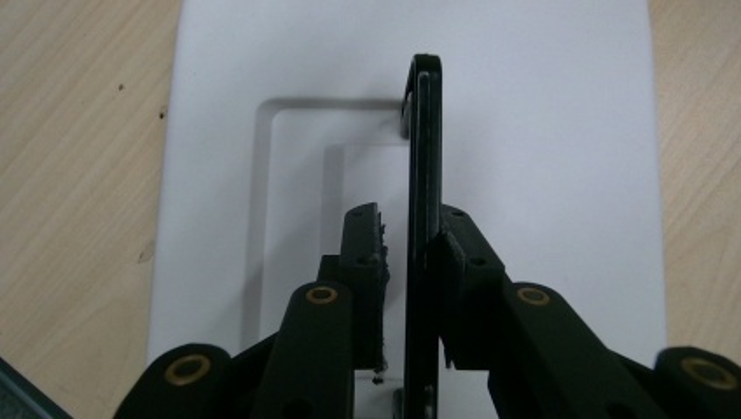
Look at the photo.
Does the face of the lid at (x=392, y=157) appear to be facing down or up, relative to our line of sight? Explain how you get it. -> Normal (right, down, forward): (-0.01, -0.08, -1.00)
Result: Up.
